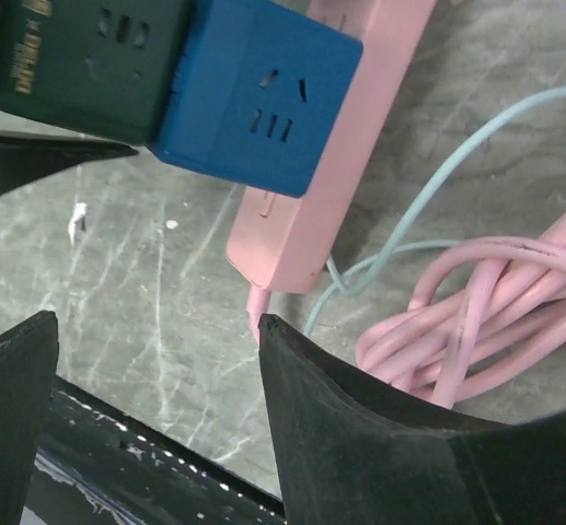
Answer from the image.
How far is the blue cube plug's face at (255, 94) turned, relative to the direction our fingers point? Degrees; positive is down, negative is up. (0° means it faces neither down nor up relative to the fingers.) -22
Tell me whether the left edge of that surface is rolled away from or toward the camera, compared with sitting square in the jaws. toward
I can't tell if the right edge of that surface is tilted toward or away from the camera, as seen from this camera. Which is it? away
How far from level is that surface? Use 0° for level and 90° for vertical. 59 degrees
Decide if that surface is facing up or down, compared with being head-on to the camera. down
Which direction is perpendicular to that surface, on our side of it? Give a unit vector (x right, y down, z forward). (0.51, 0.45, -0.74)
